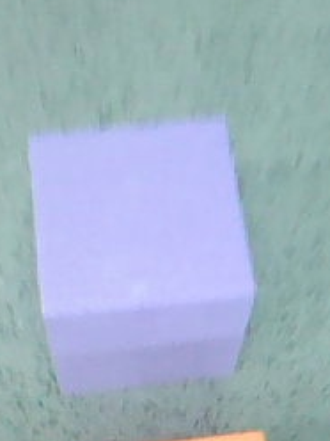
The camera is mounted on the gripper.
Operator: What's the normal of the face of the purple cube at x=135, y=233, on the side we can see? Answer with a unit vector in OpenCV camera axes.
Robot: x=0.02, y=-0.53, z=-0.85
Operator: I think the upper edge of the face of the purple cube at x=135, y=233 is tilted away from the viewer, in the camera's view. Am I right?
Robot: Yep.
